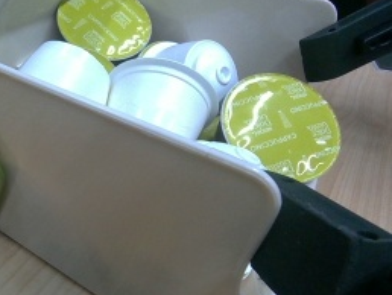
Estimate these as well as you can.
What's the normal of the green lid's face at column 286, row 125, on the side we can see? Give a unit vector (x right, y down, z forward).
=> (0.36, -0.37, -0.86)
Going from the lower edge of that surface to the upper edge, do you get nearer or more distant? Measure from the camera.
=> more distant
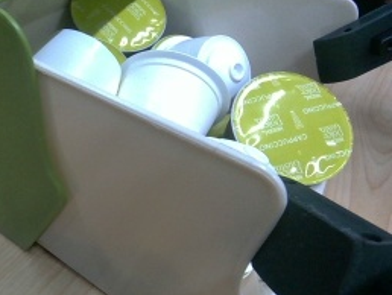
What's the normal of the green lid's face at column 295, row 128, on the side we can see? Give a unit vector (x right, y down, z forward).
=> (0.25, -0.33, -0.91)
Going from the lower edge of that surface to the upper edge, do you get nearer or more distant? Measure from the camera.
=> more distant
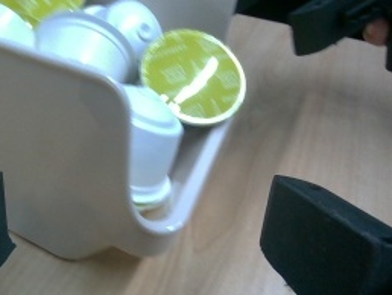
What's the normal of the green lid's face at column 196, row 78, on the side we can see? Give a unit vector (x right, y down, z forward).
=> (0.38, -0.39, -0.84)
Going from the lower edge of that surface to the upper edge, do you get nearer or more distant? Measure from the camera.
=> more distant
